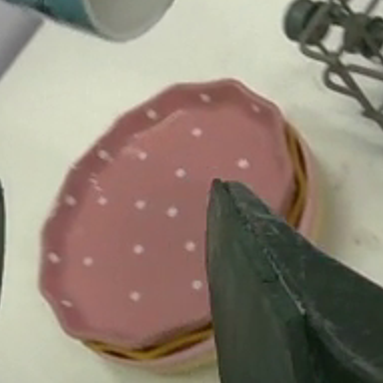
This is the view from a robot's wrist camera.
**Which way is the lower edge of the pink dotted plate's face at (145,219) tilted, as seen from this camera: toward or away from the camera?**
toward

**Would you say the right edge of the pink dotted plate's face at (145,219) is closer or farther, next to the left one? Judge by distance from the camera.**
closer

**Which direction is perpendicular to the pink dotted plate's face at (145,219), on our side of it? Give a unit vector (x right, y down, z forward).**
x=-0.54, y=-0.51, z=-0.67

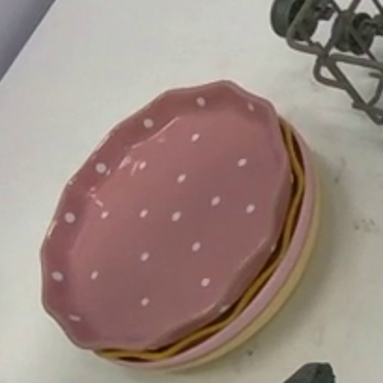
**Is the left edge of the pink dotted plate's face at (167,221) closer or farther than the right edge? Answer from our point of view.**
farther

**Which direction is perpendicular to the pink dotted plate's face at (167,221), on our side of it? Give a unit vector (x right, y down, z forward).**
x=-0.62, y=-0.49, z=-0.62

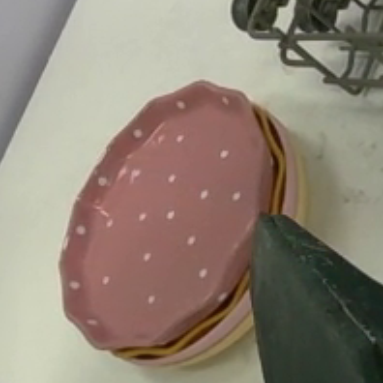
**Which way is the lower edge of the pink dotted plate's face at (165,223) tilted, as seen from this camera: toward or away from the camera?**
toward

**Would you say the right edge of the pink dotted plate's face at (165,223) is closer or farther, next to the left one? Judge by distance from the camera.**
closer

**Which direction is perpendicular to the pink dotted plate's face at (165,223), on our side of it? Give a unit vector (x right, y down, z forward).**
x=-0.69, y=-0.41, z=-0.60

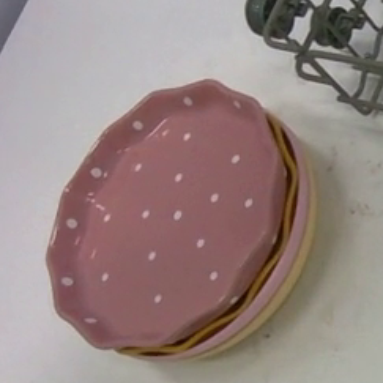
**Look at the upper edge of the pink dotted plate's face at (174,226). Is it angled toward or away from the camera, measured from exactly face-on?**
away

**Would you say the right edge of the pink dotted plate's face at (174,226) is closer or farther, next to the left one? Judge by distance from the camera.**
closer

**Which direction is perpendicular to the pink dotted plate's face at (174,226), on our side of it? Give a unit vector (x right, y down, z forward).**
x=-0.70, y=-0.40, z=-0.60

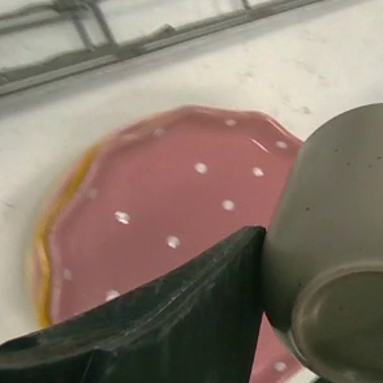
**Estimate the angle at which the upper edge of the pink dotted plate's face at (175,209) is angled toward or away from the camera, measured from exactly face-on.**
3 degrees toward

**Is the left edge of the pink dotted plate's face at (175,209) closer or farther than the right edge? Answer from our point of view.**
closer

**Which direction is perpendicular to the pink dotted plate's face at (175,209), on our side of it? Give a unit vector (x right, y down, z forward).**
x=0.35, y=0.03, z=-0.94

